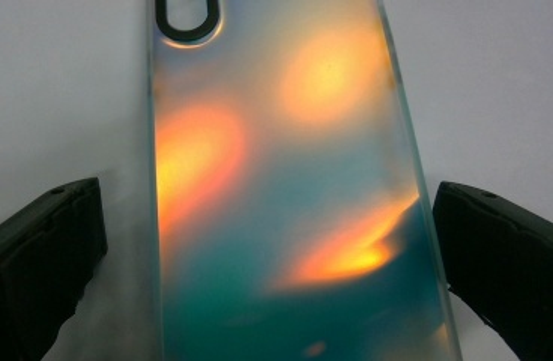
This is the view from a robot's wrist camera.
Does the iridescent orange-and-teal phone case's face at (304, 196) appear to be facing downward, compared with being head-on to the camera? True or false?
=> false
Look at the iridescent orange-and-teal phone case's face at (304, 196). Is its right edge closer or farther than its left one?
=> farther
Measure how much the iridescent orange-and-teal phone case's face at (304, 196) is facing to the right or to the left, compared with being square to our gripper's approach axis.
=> to the left by 2 degrees
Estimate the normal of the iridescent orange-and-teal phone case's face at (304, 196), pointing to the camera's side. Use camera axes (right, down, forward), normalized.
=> (0.10, -0.21, -0.97)
